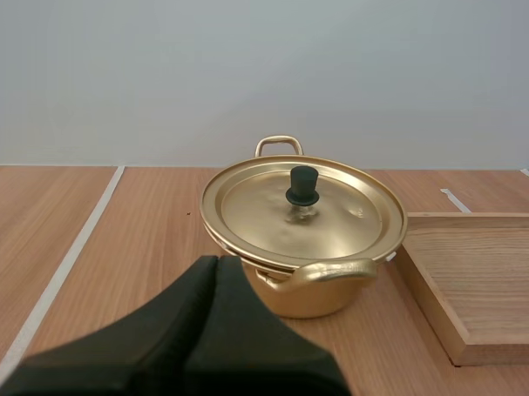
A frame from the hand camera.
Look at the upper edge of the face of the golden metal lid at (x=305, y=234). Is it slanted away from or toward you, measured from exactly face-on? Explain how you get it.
Normal (right, down, forward): x=0.05, y=-0.85, z=-0.52
Result: Away.
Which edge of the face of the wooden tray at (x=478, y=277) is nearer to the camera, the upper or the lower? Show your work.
Normal (right, down, forward): x=0.05, y=-0.84, z=-0.54
Result: Lower.
